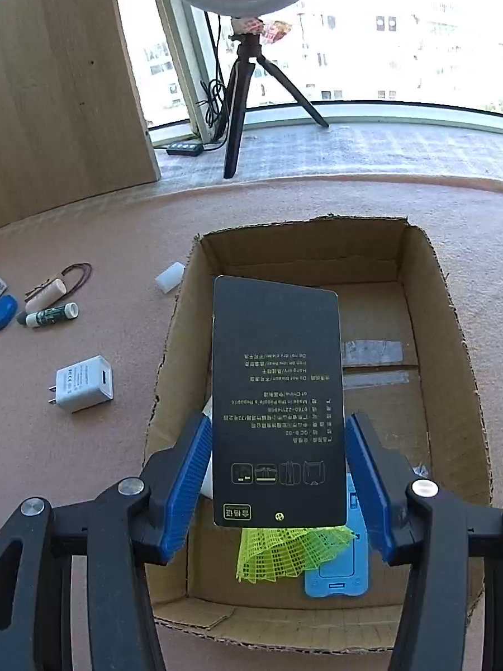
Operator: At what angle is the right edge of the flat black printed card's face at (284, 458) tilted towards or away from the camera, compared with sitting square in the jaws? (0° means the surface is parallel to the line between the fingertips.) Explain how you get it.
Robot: Normal (right, down, forward): (-0.04, -0.19, -0.98)
Line between the fingertips: (1.00, 0.00, -0.07)
Result: away by 1 deg
